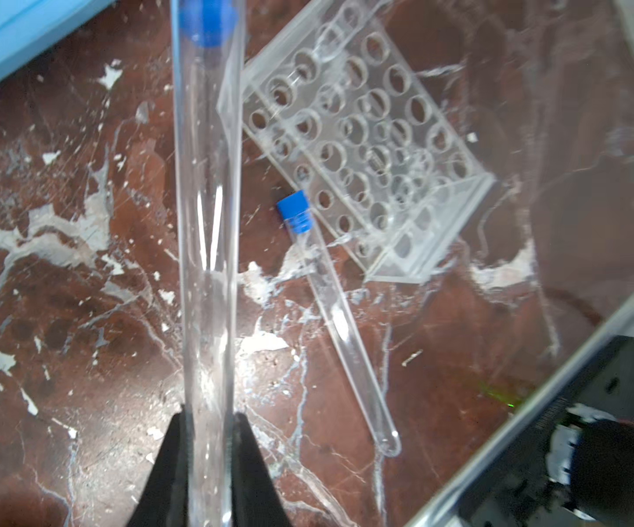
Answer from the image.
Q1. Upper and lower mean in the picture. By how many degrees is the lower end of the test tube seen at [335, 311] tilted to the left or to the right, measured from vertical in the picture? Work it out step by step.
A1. Ends: lower [394, 456]; upper [289, 196]
Result: right by 22°

